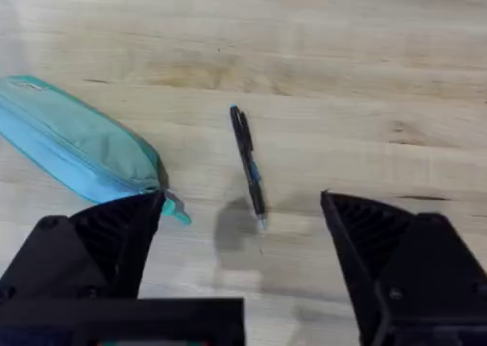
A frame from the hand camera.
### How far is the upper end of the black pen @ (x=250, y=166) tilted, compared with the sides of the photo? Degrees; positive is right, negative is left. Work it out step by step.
Ends: upper (x=235, y=104); lower (x=264, y=228)
Result: -13

